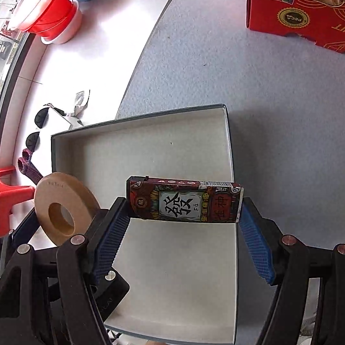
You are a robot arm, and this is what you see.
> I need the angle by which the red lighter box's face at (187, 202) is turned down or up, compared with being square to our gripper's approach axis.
Up by 7°
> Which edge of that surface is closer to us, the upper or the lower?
The upper edge
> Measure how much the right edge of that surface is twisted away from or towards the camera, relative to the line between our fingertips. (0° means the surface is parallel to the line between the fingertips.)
Towards the camera by 2°
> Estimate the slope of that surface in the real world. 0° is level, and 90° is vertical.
14°
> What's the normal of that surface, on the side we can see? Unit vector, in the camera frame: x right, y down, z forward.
[-0.09, 0.24, -0.97]
